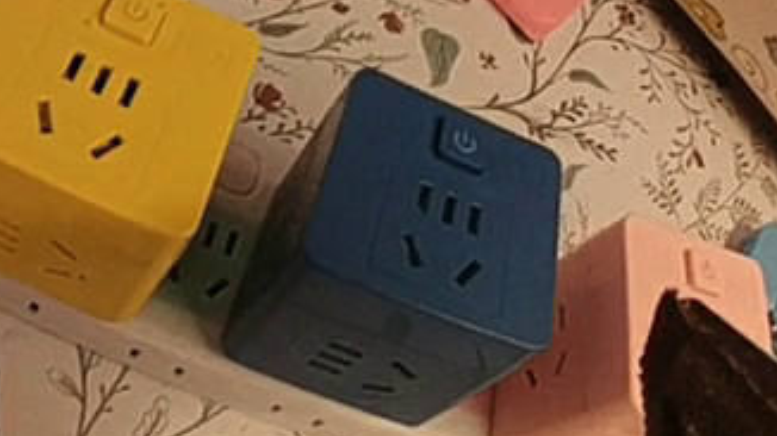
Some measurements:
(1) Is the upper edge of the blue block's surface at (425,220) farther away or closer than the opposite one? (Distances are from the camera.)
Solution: Farther away.
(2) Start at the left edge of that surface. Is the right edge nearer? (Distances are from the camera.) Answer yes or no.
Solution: No.
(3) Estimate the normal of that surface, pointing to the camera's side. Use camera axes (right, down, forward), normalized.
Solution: (0.42, -0.46, -0.78)
